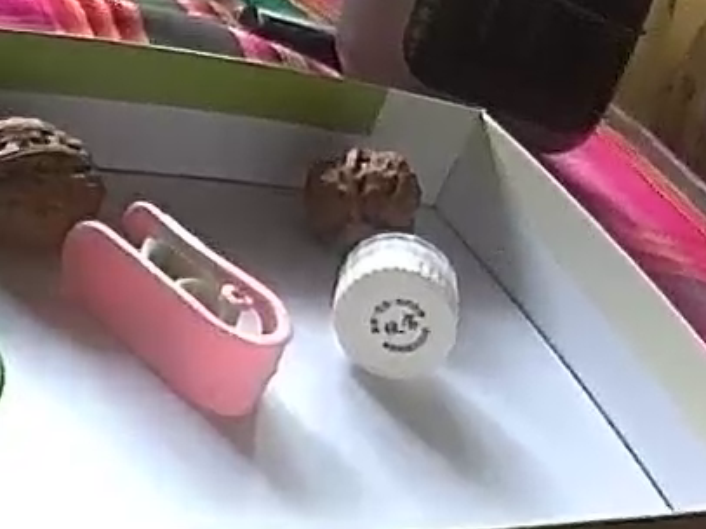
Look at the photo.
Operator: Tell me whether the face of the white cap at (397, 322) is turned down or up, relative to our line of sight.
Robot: down
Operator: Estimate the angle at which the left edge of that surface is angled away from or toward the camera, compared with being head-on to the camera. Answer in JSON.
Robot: {"direction": "away", "degrees": 1}
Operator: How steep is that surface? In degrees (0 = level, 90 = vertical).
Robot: 85°
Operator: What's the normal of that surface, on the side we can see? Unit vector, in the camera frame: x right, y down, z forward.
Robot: [-0.04, 0.38, -0.92]
